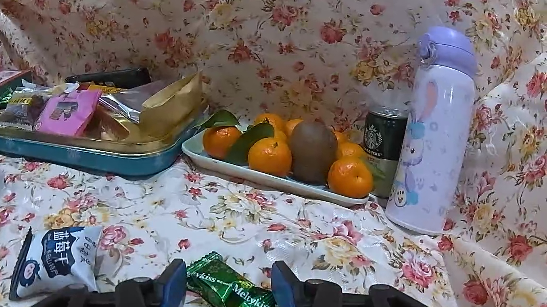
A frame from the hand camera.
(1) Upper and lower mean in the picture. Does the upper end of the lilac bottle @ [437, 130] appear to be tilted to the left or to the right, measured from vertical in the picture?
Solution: right
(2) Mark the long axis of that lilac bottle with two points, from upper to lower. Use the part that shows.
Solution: [450, 28] and [409, 230]
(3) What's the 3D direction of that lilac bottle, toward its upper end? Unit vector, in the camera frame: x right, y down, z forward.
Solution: (0.21, -0.97, -0.11)
